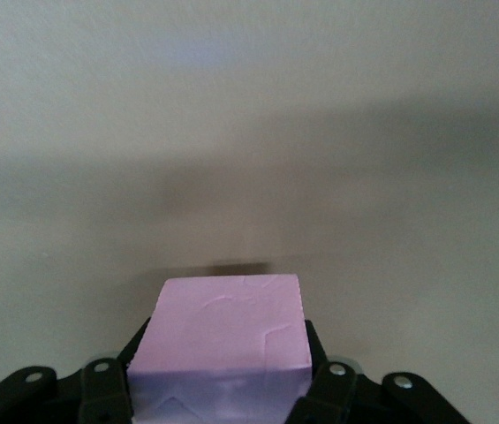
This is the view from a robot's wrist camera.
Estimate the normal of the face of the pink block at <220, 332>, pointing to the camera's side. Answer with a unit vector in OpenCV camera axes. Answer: (-0.05, -0.94, -0.35)
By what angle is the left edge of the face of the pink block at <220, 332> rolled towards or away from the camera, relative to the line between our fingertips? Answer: 1 degree away from the camera
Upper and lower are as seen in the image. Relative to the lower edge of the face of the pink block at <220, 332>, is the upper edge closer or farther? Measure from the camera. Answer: farther
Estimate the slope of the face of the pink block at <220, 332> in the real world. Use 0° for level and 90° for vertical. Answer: 89 degrees
